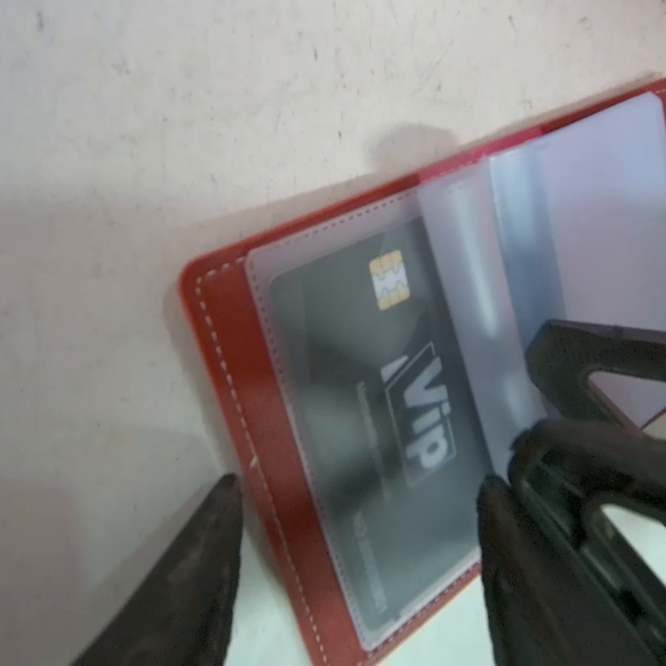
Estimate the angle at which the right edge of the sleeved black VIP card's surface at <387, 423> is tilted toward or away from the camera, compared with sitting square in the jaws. Away from the camera by 27 degrees.
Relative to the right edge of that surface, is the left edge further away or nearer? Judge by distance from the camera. Nearer.
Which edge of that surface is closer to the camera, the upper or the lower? The upper edge.
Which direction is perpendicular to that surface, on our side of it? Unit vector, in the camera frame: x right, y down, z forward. x=0.41, y=0.27, z=-0.87
